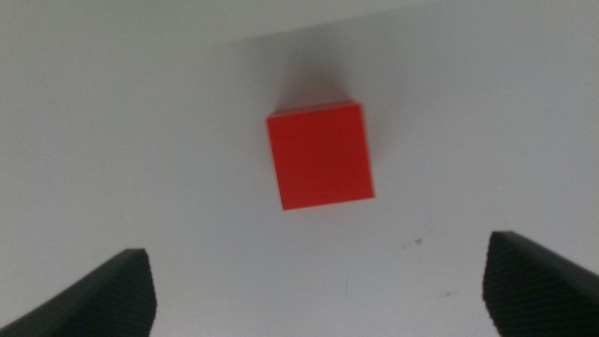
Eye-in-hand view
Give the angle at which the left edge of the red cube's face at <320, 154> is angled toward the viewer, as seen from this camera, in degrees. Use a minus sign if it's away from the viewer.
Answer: 0
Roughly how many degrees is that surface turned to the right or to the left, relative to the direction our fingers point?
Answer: Left by 3°
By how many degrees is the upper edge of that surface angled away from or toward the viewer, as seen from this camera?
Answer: Toward by 10°
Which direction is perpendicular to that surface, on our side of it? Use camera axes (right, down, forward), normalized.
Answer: [-0.05, 0.21, -0.98]
